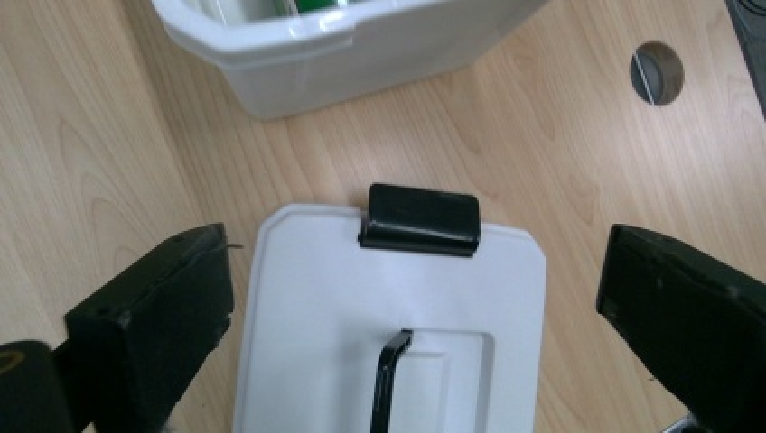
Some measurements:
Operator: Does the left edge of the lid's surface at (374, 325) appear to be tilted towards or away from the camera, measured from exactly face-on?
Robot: Towards
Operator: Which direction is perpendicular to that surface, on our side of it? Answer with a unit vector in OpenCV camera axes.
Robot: (0.23, -0.01, -0.97)
